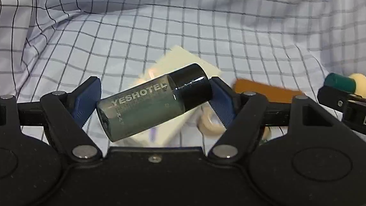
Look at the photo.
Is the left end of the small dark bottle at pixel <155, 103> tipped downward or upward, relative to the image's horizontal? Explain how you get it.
Ends: left <101, 125>; right <207, 79>
Result: Downward

